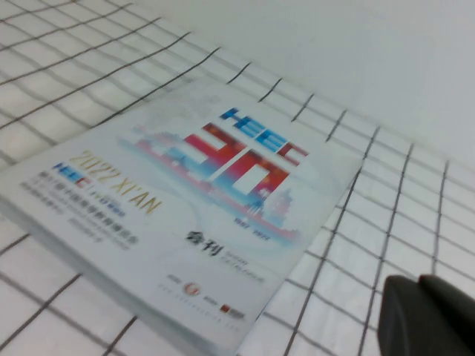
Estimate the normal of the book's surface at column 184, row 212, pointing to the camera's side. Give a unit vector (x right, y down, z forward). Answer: (0.30, -0.75, -0.59)
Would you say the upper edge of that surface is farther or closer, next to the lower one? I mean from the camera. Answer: Farther
